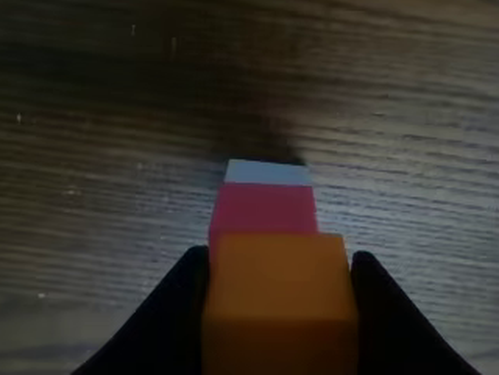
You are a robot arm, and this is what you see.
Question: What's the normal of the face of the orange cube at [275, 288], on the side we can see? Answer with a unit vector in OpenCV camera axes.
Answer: x=0.02, y=-0.83, z=-0.55

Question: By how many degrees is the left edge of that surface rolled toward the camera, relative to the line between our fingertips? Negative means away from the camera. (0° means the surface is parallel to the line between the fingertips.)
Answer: 3

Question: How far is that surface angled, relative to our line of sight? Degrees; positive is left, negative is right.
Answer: -4

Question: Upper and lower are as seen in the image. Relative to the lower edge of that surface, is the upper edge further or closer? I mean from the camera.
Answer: further

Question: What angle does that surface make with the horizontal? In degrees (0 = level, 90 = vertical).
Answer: 79 degrees

